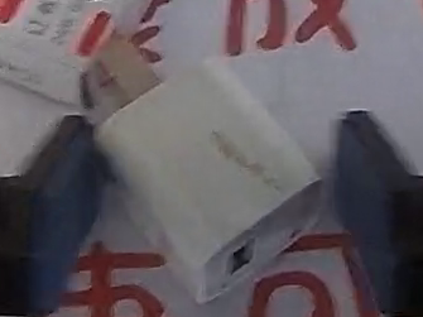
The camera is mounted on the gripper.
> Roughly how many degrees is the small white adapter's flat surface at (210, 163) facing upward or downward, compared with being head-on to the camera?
upward by 24°
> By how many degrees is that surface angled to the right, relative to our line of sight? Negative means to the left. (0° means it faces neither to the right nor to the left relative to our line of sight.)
-1
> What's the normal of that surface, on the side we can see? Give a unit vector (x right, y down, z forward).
(-0.01, -0.41, -0.91)
